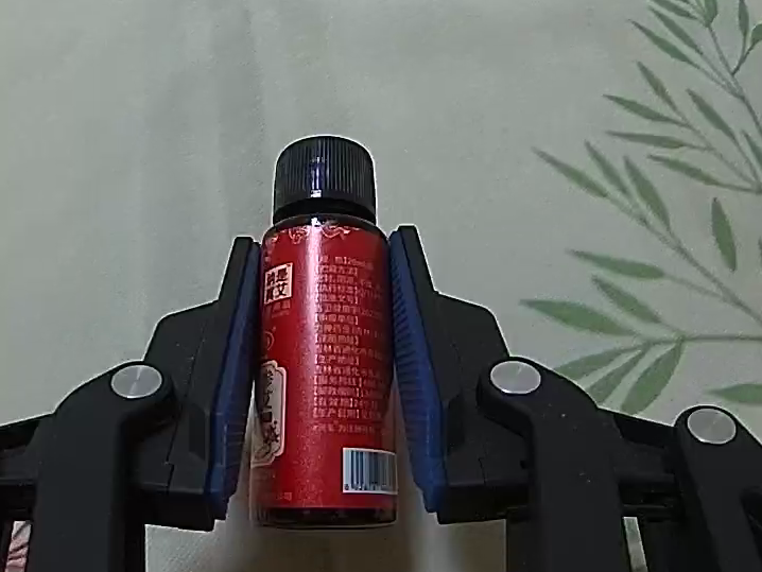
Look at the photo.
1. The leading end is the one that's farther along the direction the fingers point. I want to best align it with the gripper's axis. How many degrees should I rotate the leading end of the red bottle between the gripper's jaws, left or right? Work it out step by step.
Ends: upper <327, 137>; lower <321, 526>
Axis, lower to upper (right, down, forward): [-0.03, -0.92, 0.39]
Fingers: [-0.09, -0.53, 0.84]
Result: Turn it left by 1°.
